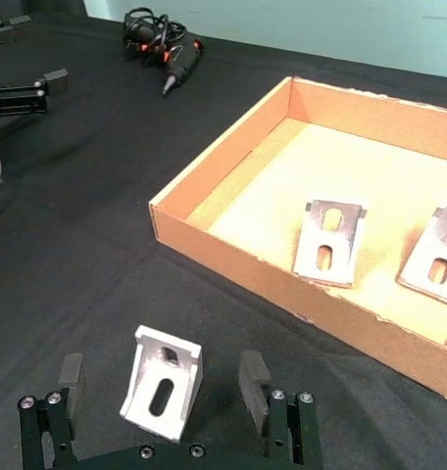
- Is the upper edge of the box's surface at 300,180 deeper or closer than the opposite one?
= Deeper.
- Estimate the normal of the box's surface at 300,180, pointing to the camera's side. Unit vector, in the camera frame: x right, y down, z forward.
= (0.02, -0.66, -0.75)
